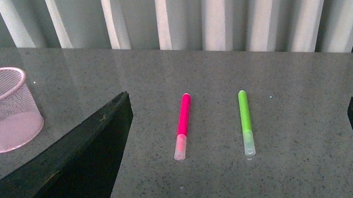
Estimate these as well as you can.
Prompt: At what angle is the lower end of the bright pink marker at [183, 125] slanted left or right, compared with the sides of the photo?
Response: Left by 7 degrees.

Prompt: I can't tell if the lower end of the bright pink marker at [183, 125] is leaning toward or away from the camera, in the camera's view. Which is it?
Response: Toward the camera.

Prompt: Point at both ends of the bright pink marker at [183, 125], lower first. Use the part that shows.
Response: [178, 160] and [187, 93]

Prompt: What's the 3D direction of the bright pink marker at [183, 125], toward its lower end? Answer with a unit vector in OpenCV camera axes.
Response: x=-0.11, y=0.68, z=-0.72

